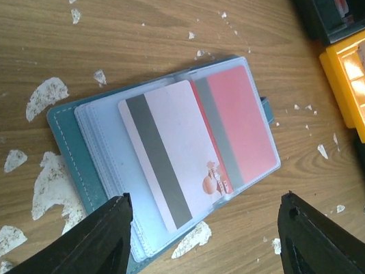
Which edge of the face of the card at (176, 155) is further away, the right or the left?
the right edge

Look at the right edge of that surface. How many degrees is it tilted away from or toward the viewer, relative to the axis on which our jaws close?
35° away from the viewer

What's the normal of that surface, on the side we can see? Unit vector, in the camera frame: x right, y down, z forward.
(0.51, -0.07, -0.86)

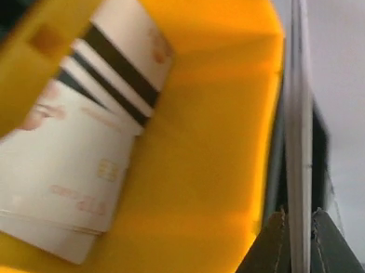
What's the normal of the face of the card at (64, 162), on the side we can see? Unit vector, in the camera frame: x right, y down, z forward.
(0.83, -0.06, -0.56)

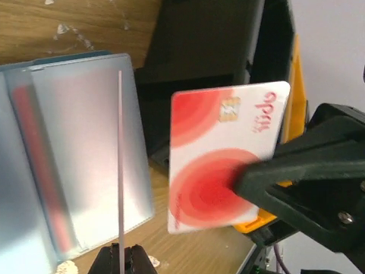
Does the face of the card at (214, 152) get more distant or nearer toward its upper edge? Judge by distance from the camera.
nearer

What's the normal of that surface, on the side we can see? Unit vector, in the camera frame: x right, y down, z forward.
(0.26, 0.46, -0.85)

